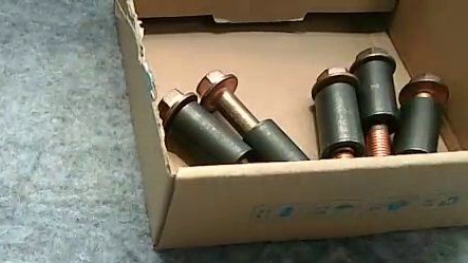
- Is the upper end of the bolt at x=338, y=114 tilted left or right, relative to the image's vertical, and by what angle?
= Left by 7°
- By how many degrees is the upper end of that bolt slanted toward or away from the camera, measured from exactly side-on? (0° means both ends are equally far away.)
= Away by 40°
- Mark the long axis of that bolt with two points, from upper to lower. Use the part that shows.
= x=332, y=67 and x=343, y=159
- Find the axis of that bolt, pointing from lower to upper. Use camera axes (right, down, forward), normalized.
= [-0.02, -0.77, 0.63]
